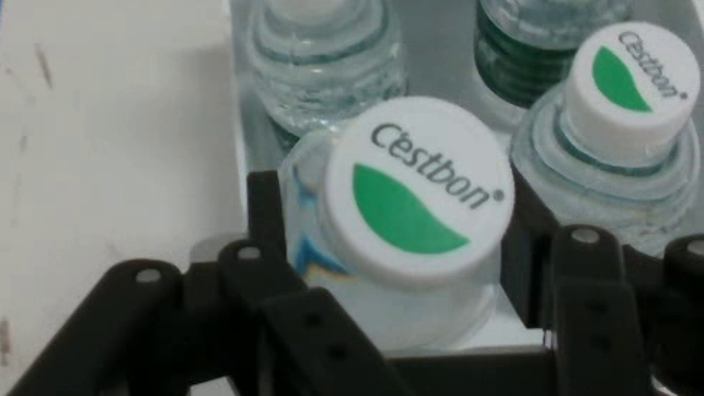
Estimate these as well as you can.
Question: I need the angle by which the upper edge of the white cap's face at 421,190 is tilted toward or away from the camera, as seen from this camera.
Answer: 20 deg away from the camera.

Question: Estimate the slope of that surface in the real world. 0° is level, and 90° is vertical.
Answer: 5 deg.

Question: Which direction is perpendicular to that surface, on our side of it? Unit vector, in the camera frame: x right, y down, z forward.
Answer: (0.02, -0.33, -0.94)

